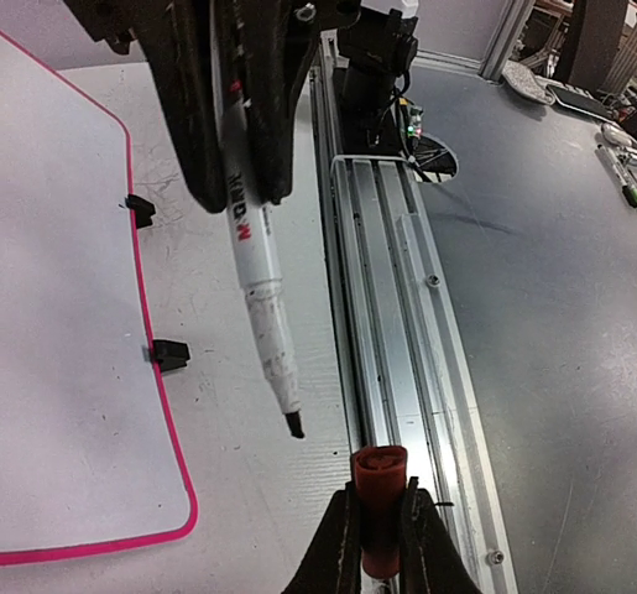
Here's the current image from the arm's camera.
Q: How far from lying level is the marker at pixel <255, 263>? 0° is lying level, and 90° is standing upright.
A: 34 degrees
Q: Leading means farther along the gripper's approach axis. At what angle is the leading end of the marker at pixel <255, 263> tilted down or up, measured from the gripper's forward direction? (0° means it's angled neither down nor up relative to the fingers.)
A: up by 69 degrees
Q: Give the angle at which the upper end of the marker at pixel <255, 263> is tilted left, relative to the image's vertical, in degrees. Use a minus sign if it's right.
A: 11
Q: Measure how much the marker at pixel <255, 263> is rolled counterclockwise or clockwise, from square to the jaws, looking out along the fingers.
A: counterclockwise by 12 degrees
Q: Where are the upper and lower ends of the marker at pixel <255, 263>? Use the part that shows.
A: <227, 84> and <298, 438>
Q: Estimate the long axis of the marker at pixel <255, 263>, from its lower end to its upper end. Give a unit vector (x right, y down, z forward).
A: (-0.21, -0.98, -0.07)
